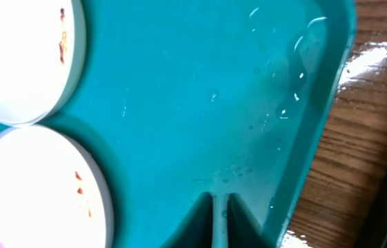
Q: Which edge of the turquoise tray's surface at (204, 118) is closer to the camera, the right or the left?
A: The right edge
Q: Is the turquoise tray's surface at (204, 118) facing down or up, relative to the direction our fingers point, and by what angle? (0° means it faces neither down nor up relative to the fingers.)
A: Up by 19 degrees
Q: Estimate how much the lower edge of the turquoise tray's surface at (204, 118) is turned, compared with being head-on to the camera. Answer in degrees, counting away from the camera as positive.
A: 5
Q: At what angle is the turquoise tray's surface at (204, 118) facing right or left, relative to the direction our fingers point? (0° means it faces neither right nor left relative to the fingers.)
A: Left by 19 degrees
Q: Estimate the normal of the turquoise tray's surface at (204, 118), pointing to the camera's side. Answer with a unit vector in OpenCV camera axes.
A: (-0.42, 0.10, -0.90)
